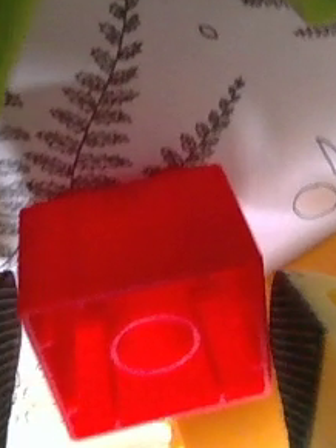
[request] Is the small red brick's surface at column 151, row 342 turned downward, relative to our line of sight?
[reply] Yes
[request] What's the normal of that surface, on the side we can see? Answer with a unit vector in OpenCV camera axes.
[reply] x=0.18, y=0.58, z=-0.80
